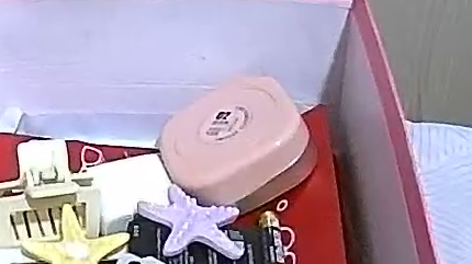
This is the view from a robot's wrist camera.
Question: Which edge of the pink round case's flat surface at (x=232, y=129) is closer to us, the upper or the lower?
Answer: the lower edge

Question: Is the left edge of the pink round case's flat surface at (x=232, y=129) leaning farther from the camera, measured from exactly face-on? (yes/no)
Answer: yes

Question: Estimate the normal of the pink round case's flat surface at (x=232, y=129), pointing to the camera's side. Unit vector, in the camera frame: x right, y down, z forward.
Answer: (-0.39, -0.70, -0.60)

